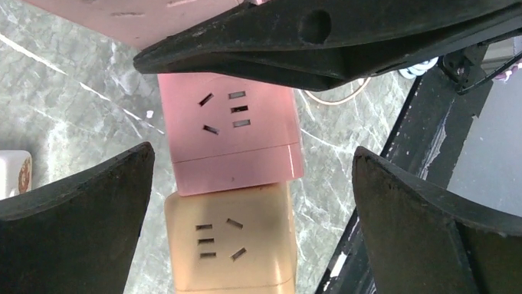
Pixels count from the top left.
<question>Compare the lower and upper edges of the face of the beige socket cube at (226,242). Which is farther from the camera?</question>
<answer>lower</answer>
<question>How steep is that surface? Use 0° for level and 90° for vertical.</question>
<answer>31°</answer>
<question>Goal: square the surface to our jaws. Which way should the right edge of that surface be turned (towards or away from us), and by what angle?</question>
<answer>turn it away from us by 7°</answer>
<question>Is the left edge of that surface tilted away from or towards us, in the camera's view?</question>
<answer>away</answer>
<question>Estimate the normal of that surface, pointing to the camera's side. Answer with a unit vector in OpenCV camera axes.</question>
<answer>x=-0.13, y=0.09, z=-0.99</answer>
